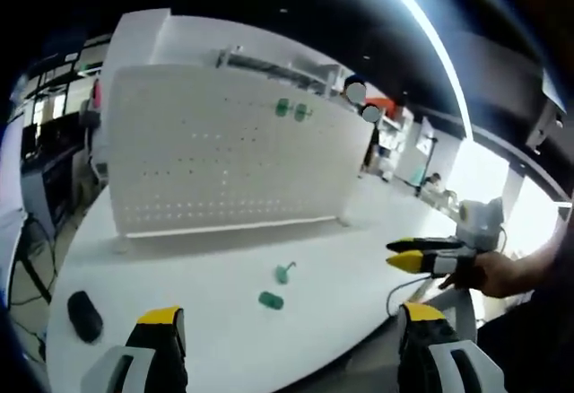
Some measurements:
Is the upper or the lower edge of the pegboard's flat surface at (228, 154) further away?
lower

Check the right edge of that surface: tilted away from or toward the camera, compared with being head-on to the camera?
away

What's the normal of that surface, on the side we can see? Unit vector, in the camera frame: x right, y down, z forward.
[0.49, 0.44, -0.75]

